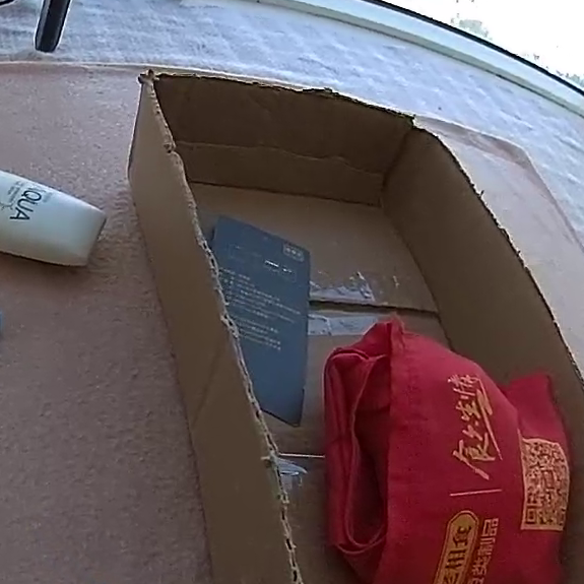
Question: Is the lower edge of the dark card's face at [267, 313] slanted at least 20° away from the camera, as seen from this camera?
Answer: no

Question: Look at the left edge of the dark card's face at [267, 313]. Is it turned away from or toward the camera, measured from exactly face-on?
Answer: toward

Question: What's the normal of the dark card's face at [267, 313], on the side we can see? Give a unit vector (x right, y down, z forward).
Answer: (0.41, -0.59, -0.69)

